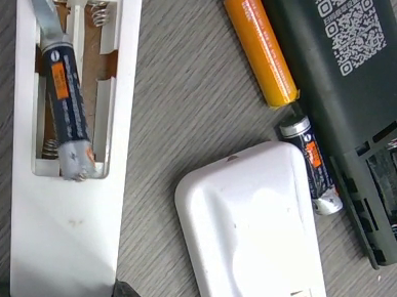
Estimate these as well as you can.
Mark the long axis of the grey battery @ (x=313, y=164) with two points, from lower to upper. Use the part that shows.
(x=333, y=213) and (x=293, y=115)
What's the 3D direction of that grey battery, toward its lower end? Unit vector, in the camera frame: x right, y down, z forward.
x=0.45, y=0.84, z=0.31
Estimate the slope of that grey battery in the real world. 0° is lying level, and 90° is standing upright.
0 degrees
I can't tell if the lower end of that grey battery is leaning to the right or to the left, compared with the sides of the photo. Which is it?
to the right
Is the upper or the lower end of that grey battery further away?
the lower end
